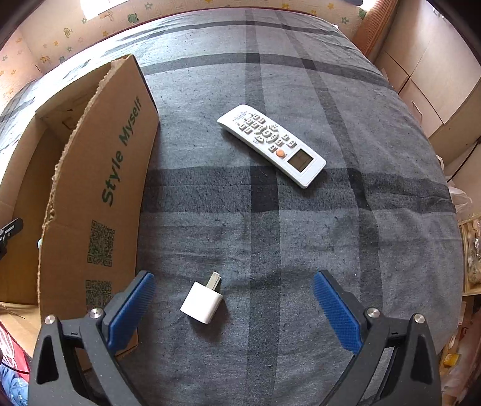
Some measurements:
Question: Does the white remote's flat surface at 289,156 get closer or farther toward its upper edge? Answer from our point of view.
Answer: farther

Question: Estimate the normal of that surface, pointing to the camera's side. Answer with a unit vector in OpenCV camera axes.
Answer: (0.02, -0.33, -0.94)

